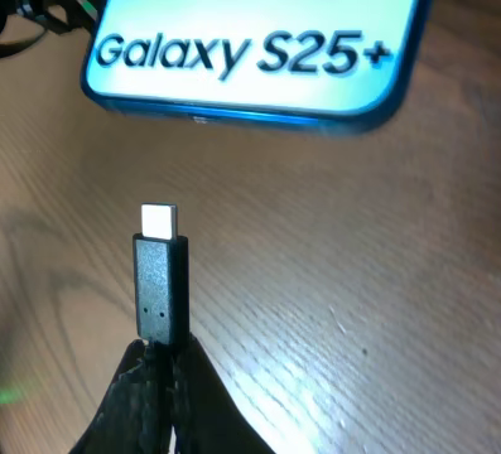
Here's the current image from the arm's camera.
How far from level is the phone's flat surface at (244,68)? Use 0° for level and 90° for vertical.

7°

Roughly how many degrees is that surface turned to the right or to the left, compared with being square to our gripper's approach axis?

38° left

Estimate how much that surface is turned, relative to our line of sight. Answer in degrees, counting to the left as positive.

25

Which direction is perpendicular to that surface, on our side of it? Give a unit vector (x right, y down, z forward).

x=-0.37, y=-0.03, z=-0.93

